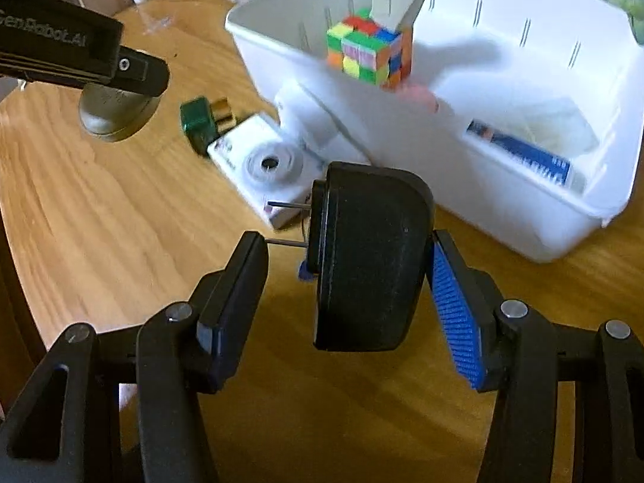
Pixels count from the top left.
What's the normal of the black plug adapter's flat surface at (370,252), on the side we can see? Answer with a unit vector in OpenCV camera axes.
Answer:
(0.05, 0.37, -0.93)
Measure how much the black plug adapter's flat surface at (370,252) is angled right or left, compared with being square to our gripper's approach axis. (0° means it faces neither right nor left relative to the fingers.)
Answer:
7 degrees right
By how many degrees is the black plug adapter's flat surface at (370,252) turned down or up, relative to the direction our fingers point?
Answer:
8 degrees up
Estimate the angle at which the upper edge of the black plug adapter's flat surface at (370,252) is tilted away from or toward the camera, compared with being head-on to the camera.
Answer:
24 degrees toward
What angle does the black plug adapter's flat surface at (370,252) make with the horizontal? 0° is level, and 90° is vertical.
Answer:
48 degrees
